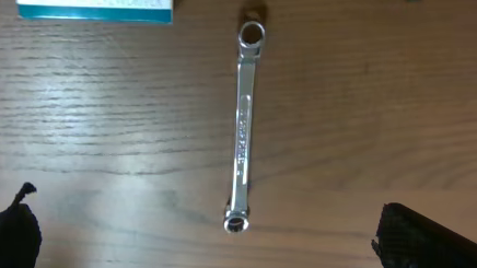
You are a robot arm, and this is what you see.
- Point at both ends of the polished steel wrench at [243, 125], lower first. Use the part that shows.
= [237, 233] and [249, 21]
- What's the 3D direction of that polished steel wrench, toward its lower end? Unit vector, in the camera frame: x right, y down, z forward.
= (-0.04, 0.88, 0.47)
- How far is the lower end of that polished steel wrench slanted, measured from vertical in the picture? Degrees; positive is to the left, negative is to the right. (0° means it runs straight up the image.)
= 3
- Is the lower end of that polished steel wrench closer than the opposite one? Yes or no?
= No
